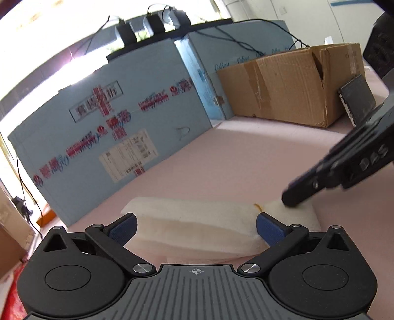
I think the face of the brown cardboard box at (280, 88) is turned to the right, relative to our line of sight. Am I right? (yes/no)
No.
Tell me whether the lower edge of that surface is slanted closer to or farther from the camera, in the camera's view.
Farther.
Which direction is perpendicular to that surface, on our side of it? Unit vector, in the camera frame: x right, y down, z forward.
x=-0.82, y=0.54, z=-0.20
